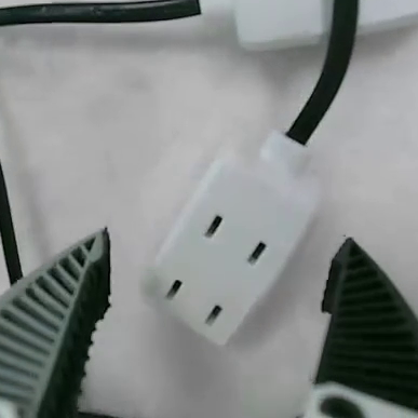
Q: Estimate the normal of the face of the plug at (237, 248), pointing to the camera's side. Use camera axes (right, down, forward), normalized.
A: x=-0.02, y=0.32, z=-0.95
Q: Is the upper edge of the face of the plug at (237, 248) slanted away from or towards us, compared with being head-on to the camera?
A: towards
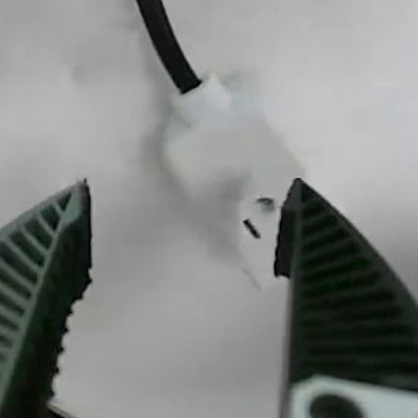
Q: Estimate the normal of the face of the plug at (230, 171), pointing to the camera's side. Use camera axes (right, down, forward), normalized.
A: x=0.04, y=0.71, z=-0.71
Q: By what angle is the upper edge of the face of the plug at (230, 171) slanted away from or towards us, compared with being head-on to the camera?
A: 42 degrees towards
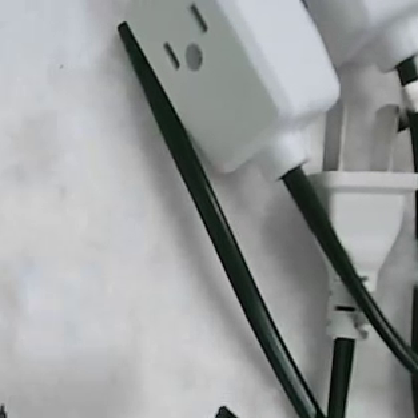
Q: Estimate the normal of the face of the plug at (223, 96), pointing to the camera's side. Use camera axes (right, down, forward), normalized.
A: x=-0.61, y=0.35, z=-0.71
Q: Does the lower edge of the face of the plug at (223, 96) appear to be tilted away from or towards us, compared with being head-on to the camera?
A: away
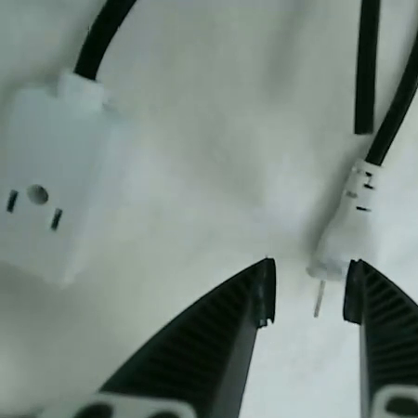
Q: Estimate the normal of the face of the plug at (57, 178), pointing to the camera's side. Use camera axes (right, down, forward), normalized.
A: x=-0.14, y=0.35, z=-0.93
